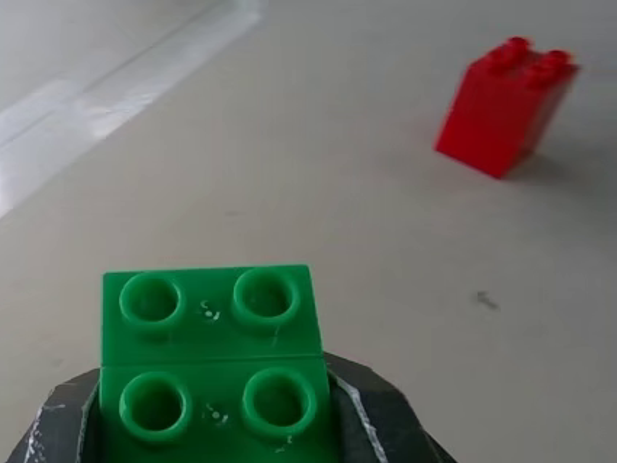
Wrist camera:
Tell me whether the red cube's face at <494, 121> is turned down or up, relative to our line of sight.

Down.

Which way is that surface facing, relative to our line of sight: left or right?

Left.

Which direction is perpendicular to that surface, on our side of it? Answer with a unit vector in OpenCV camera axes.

x=-0.51, y=0.30, z=-0.81

